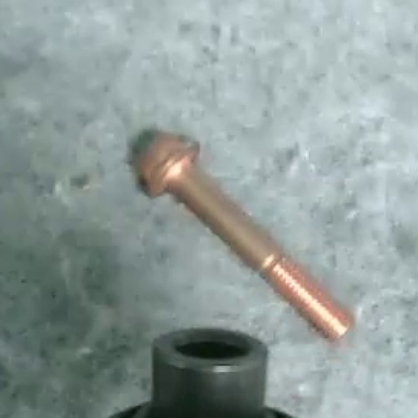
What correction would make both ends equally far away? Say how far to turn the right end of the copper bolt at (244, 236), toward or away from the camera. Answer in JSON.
{"turn": "away", "degrees": 4}

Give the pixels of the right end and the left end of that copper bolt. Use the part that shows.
(344, 334) and (141, 136)

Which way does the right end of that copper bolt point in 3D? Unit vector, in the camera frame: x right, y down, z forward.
x=0.71, y=0.69, z=-0.13

